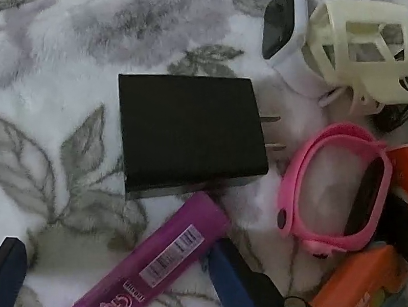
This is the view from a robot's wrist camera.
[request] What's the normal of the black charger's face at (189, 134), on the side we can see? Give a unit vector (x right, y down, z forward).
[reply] x=0.28, y=-0.25, z=-0.93
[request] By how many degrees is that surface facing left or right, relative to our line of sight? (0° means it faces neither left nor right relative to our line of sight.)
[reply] 14° right.
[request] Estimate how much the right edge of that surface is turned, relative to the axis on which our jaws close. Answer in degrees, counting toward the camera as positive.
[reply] 0
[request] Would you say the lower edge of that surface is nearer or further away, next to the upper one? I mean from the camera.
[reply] Nearer.
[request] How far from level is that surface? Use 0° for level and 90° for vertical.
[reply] 5°.
